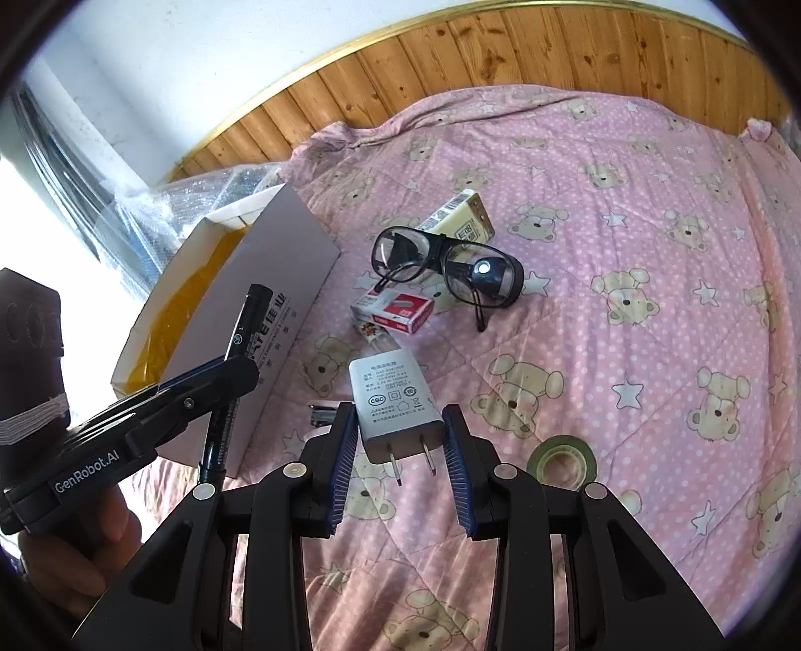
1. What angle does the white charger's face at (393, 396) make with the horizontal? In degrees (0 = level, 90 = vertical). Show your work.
Normal (right, down, forward): x=-0.13, y=-0.79, z=-0.60
Up: x=-0.39, y=-0.52, z=-0.76
Result: 24 deg.
